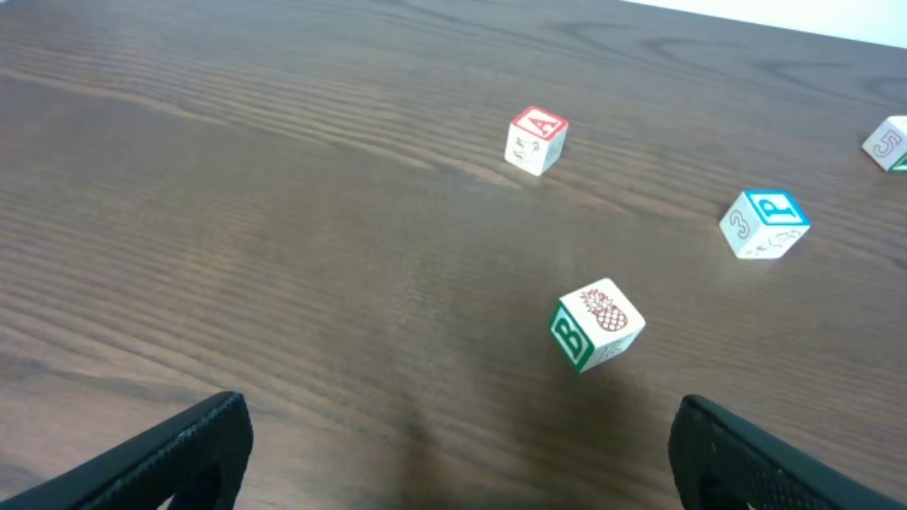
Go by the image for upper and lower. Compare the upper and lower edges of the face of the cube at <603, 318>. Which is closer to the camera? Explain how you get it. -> Normal (right, down, forward): x=0.04, y=-0.60, z=-0.80
Result: The lower edge.
